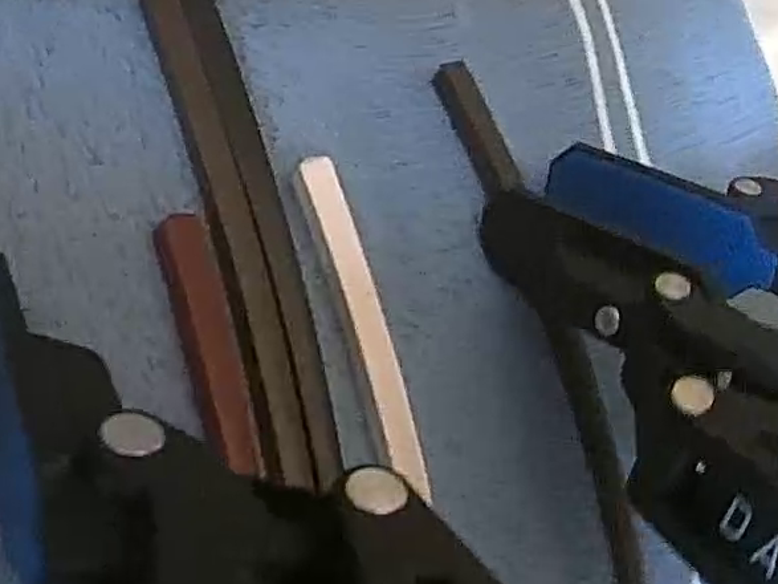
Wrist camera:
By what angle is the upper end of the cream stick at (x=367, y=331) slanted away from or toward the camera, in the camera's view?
1° away
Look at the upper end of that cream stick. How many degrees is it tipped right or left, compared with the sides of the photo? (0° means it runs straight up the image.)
17° left
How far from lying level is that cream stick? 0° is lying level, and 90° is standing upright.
4°
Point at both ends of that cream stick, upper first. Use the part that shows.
(x=305, y=158) and (x=415, y=507)
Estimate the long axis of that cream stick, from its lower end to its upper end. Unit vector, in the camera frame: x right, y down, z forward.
(-0.37, -0.93, 0.04)
